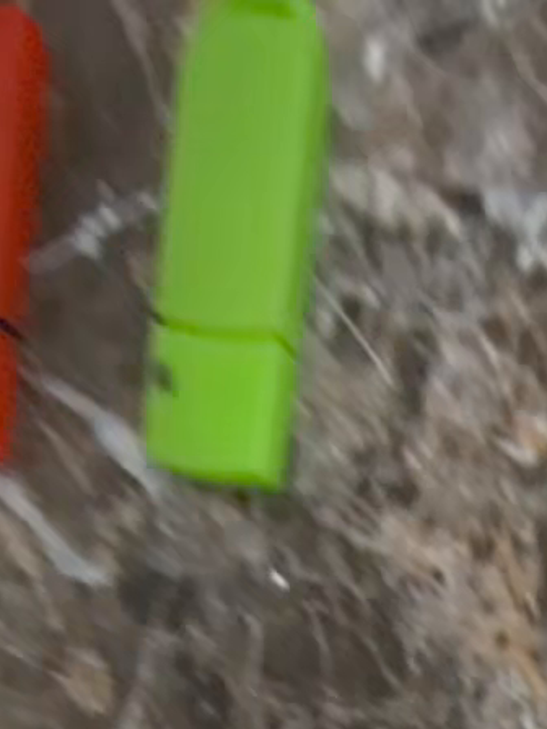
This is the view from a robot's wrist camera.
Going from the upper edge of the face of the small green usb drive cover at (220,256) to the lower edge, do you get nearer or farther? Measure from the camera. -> Nearer
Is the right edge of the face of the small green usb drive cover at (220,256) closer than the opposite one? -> Yes
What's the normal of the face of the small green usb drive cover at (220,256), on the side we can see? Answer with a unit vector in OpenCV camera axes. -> x=-0.33, y=-0.33, z=-0.89
